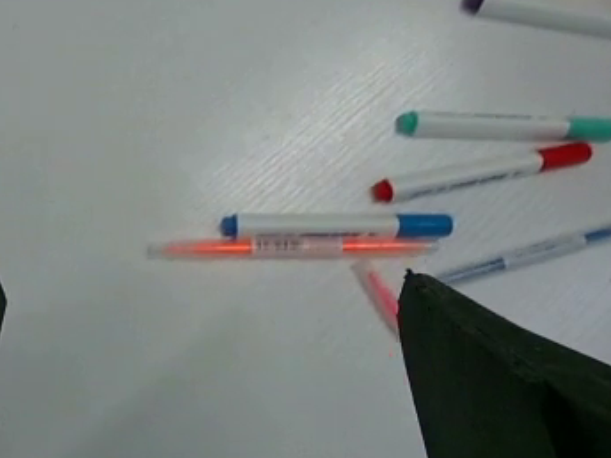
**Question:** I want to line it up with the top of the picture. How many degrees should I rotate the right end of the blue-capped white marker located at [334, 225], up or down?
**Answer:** turn it 1 degree up

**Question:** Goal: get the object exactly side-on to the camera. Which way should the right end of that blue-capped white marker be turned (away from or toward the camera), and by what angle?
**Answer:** turn it 12 degrees toward the camera

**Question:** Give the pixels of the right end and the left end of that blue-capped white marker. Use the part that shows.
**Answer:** [453, 226] and [221, 224]

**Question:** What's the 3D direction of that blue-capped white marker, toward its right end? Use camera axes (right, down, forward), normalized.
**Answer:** x=0.99, y=0.01, z=0.15

